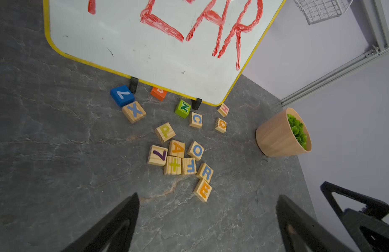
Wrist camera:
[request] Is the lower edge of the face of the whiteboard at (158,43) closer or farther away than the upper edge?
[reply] farther away
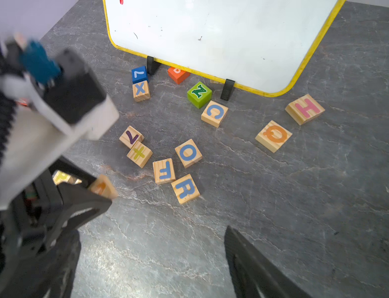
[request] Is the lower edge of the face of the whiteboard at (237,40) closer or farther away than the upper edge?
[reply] farther away
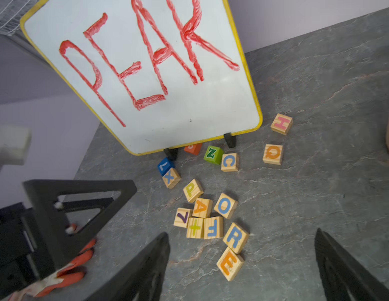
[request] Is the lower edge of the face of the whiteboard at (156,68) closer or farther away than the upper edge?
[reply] farther away
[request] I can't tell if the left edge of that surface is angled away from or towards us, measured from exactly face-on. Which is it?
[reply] away from us
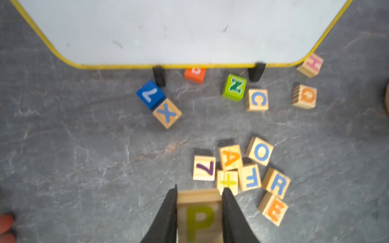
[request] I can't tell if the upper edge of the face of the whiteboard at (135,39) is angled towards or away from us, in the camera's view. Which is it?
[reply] towards us
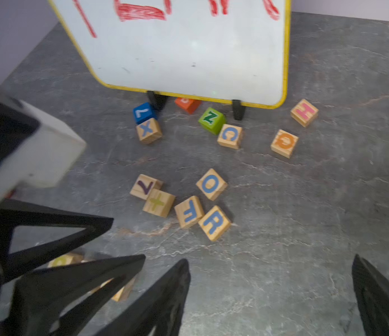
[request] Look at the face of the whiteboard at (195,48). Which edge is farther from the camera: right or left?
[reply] the left edge
